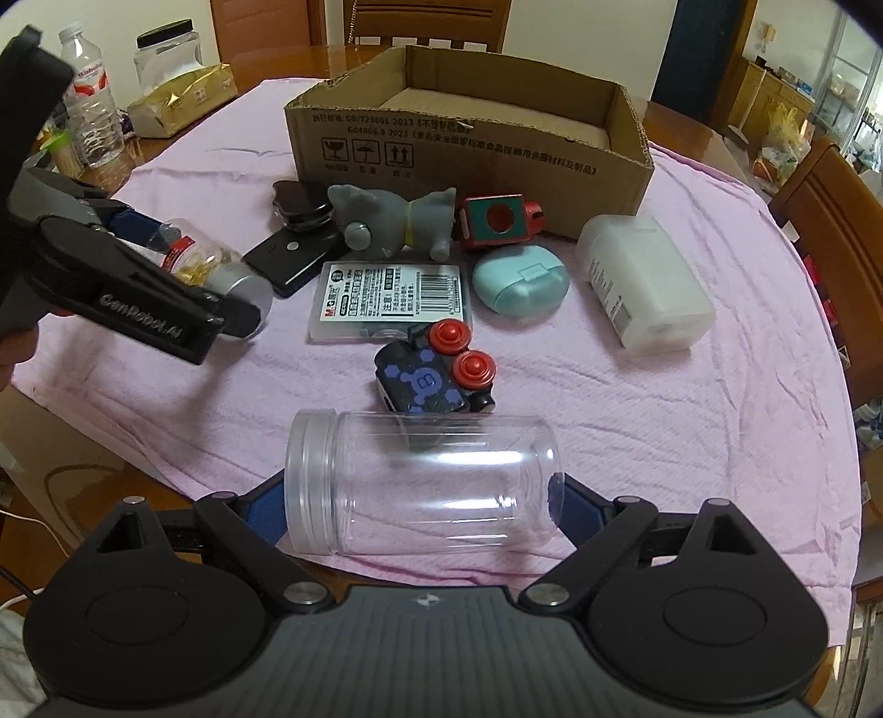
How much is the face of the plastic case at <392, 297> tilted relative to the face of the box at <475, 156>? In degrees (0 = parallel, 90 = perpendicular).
90°
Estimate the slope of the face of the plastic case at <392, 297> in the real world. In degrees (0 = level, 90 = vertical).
1°
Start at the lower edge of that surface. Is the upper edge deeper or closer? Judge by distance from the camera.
deeper
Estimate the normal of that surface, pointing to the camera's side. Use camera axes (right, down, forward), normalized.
(0.06, -0.56, -0.82)
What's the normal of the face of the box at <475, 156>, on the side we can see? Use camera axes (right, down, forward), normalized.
(-0.27, 0.79, -0.56)
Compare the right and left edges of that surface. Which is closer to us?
the right edge
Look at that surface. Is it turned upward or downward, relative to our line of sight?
downward
